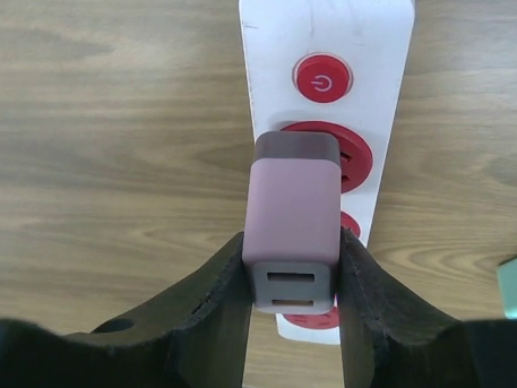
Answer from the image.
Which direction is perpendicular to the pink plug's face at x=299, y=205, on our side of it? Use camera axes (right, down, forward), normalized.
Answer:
x=-0.13, y=-0.48, z=-0.87
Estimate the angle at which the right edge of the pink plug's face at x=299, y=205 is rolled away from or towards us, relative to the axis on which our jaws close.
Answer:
towards by 1 degree
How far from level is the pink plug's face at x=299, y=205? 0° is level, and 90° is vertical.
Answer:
67 degrees
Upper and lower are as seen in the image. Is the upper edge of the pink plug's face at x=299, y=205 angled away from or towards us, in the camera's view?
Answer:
away
